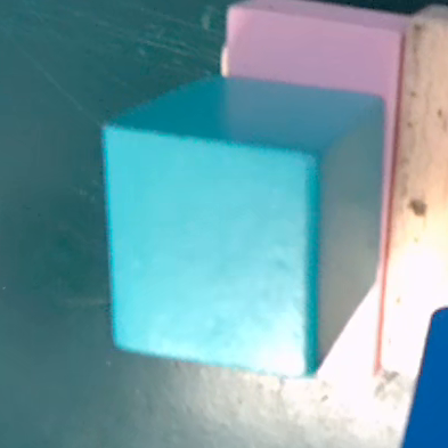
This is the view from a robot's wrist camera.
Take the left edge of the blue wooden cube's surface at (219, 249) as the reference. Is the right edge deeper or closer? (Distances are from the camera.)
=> closer
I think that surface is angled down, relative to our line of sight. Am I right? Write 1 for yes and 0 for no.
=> 1
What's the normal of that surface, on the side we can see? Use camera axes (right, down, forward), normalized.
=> [-0.44, 0.33, -0.84]
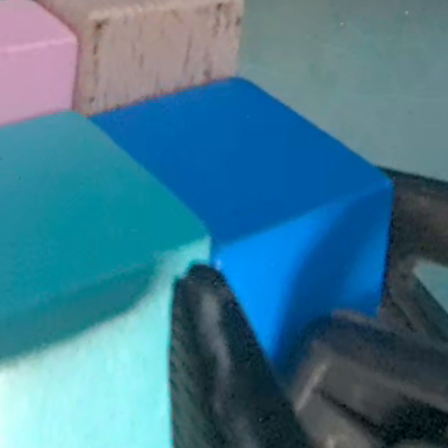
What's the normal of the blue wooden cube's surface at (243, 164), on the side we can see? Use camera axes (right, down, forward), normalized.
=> [0.25, -0.75, -0.62]
